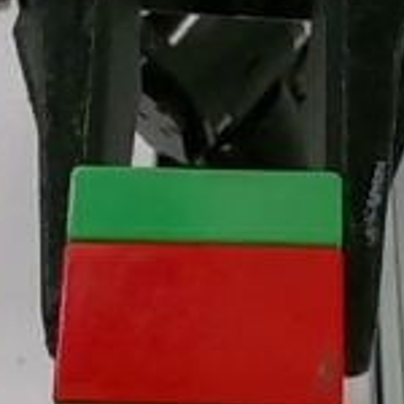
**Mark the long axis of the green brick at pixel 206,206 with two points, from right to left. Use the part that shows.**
341,211 and 68,202

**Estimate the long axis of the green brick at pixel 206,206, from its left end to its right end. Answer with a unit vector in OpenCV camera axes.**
[1.00, 0.03, -0.05]

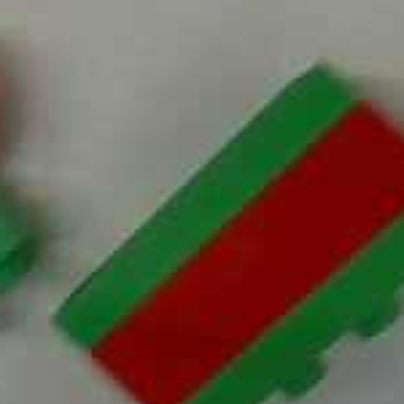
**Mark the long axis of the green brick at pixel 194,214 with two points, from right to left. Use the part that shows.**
339,78 and 66,333

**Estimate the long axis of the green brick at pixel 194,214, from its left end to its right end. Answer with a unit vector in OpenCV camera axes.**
[0.71, -0.71, 0.02]

